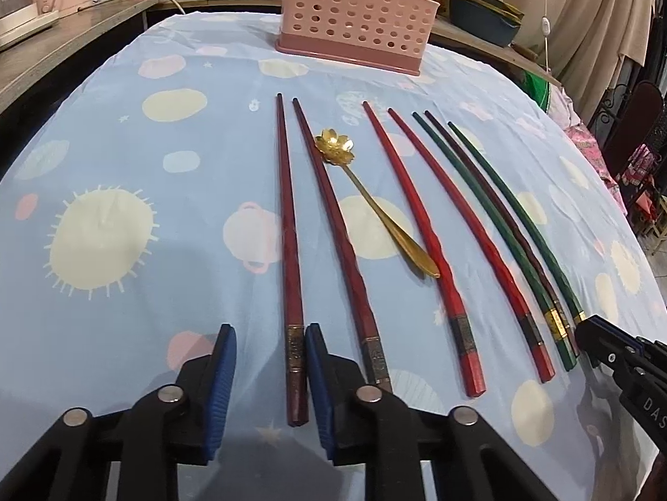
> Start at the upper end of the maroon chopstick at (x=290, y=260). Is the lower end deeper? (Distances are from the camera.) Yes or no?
No.
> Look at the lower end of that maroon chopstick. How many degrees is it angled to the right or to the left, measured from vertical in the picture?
3 degrees to the right.
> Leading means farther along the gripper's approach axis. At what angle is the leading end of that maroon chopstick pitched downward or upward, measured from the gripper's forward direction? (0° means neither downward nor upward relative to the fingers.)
38 degrees upward.
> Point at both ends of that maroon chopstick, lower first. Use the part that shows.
(x=297, y=426) and (x=278, y=93)
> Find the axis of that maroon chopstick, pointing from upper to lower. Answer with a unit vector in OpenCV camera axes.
x=0.13, y=0.81, z=-0.57
